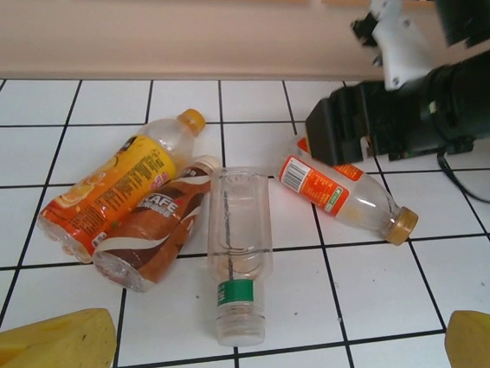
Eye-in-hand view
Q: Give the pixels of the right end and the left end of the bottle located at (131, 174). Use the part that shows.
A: (200, 114) and (54, 243)
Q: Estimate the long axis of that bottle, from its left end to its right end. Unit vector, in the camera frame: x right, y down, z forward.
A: x=0.50, y=-0.63, z=0.60
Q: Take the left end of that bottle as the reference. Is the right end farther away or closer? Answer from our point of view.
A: farther away
